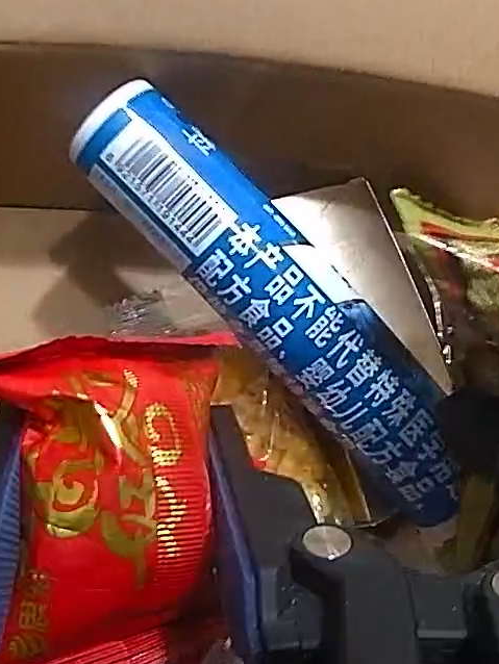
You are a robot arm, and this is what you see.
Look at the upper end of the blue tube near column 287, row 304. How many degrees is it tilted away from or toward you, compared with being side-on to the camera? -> 8 degrees toward me
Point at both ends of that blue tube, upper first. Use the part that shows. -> column 95, row 106 and column 466, row 509
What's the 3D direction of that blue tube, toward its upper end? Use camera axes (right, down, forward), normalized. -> (-0.68, -0.73, -0.11)
